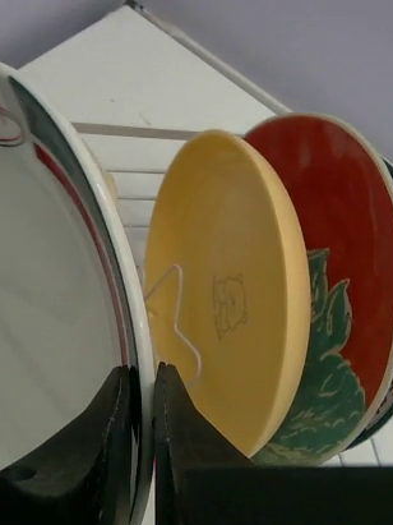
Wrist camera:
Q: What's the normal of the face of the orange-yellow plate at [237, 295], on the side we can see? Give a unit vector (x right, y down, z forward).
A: x=-0.91, y=-0.04, z=-0.41
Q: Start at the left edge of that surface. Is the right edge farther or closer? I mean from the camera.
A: closer
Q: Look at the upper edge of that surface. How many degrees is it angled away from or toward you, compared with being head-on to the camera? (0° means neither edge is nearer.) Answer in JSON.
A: {"direction": "away", "degrees": 2}
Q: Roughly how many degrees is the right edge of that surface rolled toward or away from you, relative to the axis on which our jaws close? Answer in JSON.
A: {"direction": "toward", "degrees": 69}
